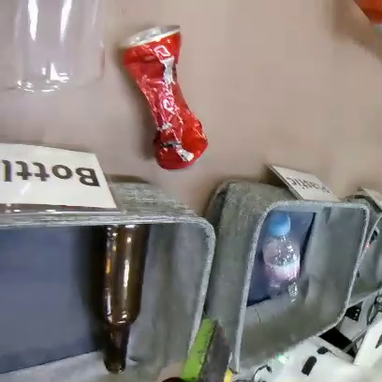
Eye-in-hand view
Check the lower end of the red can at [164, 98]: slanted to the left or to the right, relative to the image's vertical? Right
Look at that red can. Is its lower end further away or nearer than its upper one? Further away
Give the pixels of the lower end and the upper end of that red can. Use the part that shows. [188, 165] and [143, 30]
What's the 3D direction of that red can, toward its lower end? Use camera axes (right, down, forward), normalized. (0.32, 0.76, 0.56)
